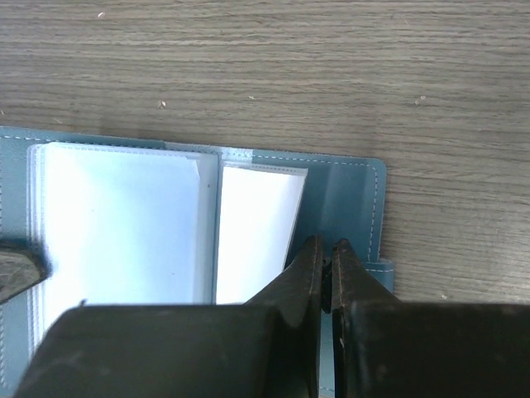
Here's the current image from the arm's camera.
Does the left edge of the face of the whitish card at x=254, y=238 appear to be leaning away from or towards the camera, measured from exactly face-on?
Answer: away
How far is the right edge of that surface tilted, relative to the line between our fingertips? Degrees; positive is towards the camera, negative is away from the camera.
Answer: -3
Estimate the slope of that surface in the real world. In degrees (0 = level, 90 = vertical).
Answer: 16 degrees
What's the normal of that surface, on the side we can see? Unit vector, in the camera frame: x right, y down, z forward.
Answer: (-0.14, -0.04, -0.99)
